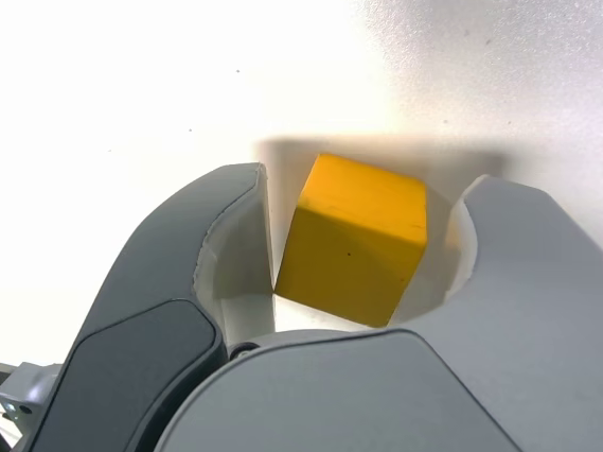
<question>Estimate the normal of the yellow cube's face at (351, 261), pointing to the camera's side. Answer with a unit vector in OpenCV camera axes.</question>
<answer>x=-0.19, y=0.47, z=-0.86</answer>
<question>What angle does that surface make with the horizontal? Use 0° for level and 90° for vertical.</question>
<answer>6 degrees.</answer>
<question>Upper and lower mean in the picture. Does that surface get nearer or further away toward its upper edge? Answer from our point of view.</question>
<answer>Nearer.</answer>
